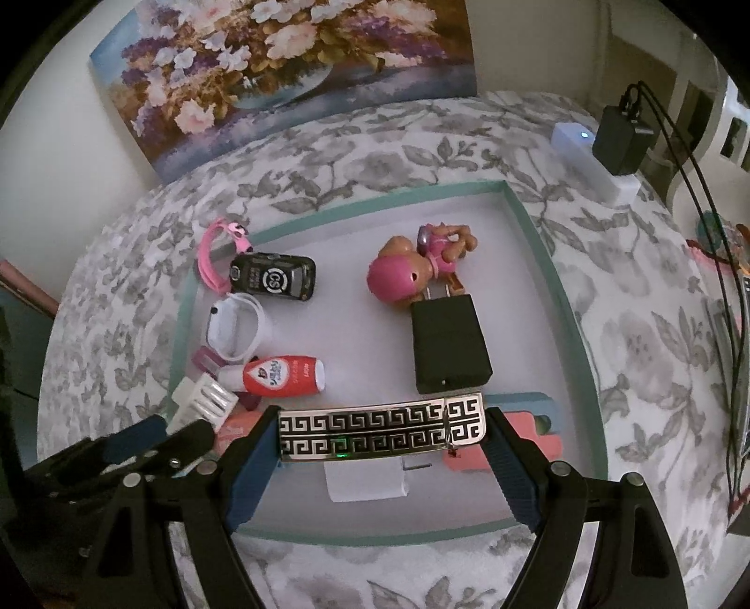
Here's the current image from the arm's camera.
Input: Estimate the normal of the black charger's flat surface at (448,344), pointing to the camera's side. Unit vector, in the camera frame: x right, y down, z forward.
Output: (-0.20, -0.49, -0.85)
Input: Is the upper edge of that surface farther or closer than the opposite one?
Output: Farther.
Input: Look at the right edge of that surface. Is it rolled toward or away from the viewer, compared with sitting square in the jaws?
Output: Toward the viewer.
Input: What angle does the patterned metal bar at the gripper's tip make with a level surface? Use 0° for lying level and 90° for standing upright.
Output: 10°.
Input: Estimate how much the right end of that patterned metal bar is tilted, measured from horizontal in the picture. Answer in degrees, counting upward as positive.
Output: 7
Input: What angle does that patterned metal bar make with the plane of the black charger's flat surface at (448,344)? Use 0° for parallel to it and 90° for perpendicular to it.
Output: 9°.
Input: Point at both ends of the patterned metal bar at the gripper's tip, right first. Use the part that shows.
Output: (485,415) and (278,440)
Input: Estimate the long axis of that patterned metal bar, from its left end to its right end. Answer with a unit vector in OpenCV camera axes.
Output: (0.99, -0.12, 0.01)
